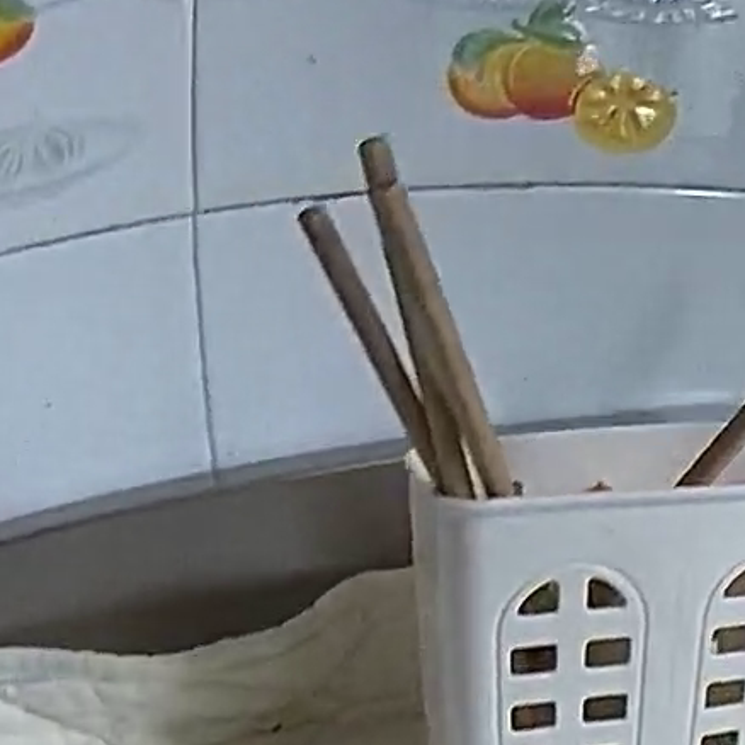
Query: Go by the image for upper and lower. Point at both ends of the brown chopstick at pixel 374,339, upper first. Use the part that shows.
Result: 309,206 and 440,473
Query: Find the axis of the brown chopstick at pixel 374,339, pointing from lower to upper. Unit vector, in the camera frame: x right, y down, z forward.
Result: x=-0.40, y=-0.79, z=-0.47
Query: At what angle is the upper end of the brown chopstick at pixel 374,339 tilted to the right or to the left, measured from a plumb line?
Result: 21° left
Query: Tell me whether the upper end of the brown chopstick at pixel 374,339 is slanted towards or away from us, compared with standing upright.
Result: Towards
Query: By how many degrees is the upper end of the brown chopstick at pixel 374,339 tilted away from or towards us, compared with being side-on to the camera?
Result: 27° towards
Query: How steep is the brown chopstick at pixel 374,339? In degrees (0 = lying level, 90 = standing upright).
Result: 63°
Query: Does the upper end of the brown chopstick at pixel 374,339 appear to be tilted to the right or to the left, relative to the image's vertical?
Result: Left
